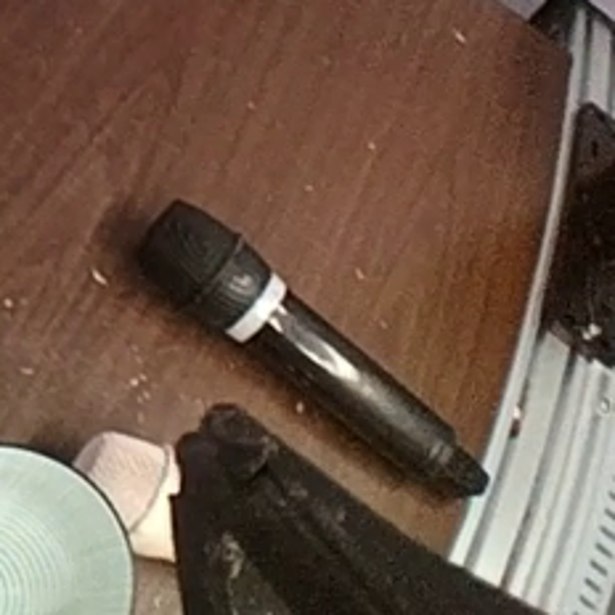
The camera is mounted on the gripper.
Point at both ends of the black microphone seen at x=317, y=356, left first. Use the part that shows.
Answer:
x=152, y=224 and x=481, y=492
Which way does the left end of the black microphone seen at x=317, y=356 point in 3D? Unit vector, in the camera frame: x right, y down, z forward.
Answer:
[-0.74, -0.59, -0.31]
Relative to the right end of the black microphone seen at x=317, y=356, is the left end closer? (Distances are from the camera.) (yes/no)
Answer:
Yes.
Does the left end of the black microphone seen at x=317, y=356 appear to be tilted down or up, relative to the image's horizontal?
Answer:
Up.
